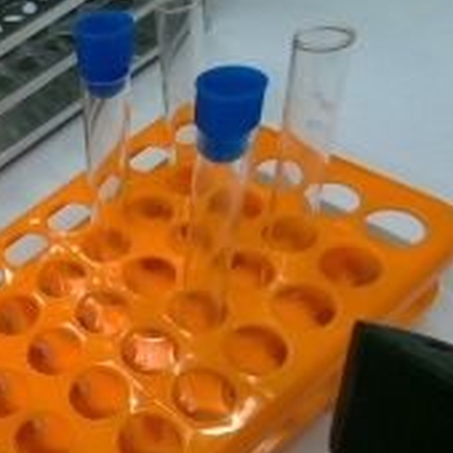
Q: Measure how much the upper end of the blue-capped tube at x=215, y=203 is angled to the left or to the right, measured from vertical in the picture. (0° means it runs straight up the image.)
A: 8 deg right
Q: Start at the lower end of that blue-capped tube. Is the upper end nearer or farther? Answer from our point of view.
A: nearer
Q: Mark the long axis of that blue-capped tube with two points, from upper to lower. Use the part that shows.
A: x=233, y=67 and x=197, y=330
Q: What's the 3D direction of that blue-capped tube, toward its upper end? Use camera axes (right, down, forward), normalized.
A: x=0.10, y=-0.73, z=-0.68
